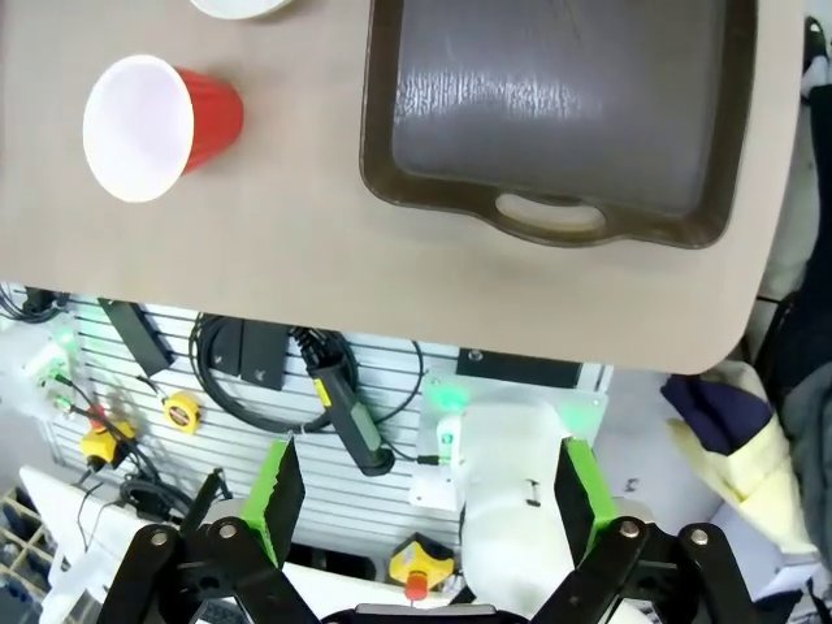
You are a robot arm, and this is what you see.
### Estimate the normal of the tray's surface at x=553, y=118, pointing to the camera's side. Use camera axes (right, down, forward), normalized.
x=-0.12, y=0.42, z=-0.90

